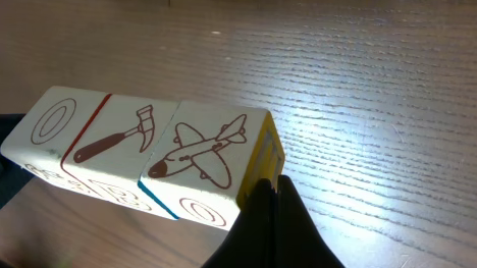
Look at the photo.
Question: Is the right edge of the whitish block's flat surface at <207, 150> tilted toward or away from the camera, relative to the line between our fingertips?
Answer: toward

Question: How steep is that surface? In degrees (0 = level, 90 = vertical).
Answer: 60°

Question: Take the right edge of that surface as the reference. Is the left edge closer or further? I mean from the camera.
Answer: further

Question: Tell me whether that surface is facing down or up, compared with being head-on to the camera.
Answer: up

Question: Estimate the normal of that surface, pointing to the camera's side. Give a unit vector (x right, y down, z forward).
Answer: x=-0.23, y=-0.56, z=-0.80

